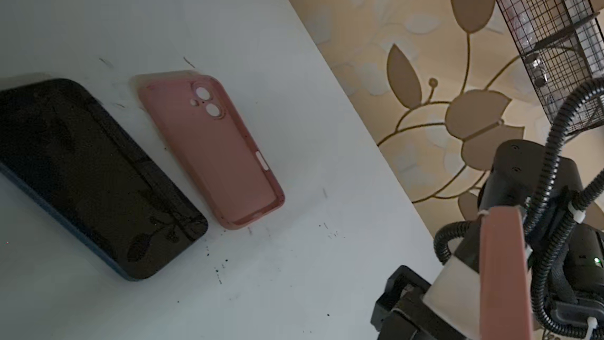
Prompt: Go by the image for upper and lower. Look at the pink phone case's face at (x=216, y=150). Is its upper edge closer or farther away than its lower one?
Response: Farther away

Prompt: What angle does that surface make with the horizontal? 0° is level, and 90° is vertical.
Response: 1 degree

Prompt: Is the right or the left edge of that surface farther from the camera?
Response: The right edge

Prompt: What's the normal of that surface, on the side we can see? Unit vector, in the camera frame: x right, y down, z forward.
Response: [0.64, -0.36, -0.68]

